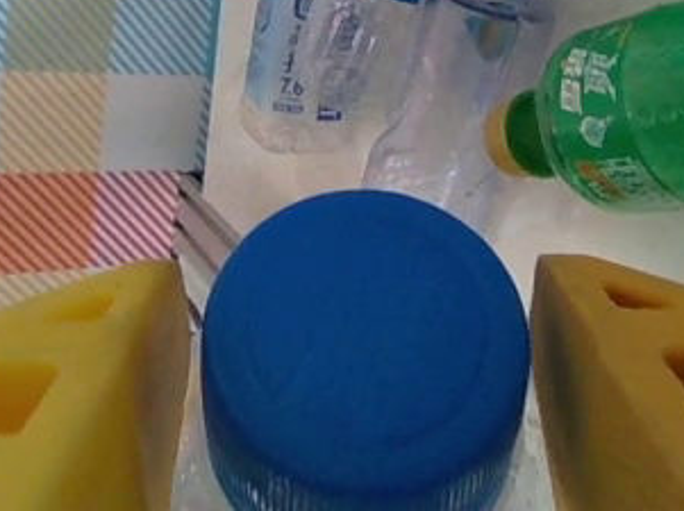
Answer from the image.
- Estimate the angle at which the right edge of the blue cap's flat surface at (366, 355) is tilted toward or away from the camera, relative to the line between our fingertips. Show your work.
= Normal (right, down, forward): x=-0.04, y=-0.45, z=-0.89
Line between the fingertips: x=1.00, y=-0.01, z=-0.01
Result: Toward by 1°.
